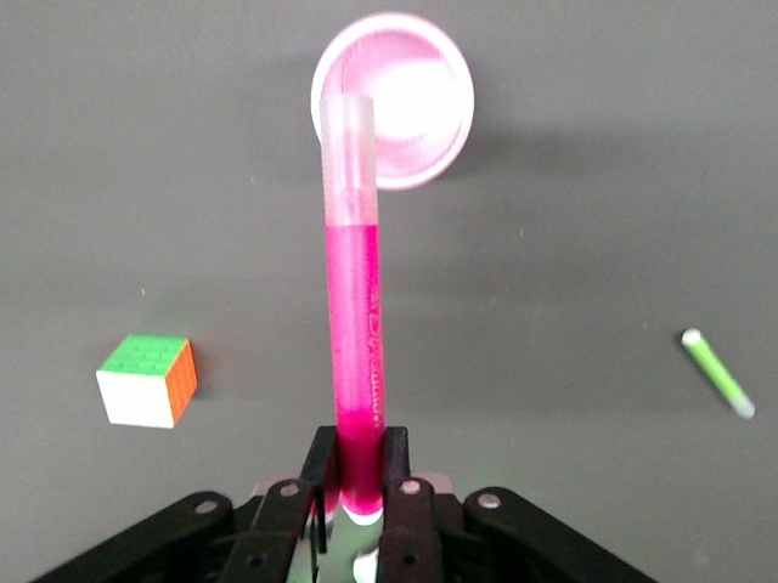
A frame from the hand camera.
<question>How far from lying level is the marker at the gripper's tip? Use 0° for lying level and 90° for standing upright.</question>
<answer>21°.</answer>
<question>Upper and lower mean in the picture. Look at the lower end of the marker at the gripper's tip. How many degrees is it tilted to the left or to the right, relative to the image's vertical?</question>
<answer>To the right by 3°.</answer>
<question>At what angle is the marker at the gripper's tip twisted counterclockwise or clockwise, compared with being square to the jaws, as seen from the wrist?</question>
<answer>Counterclockwise by 1°.</answer>
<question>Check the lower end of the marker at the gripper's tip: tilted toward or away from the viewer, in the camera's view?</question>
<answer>Away from the viewer.</answer>
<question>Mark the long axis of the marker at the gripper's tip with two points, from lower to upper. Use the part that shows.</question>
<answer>[365, 524] and [344, 94]</answer>
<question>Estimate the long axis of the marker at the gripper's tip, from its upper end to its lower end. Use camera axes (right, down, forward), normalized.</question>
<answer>(0.04, 0.99, 0.15)</answer>
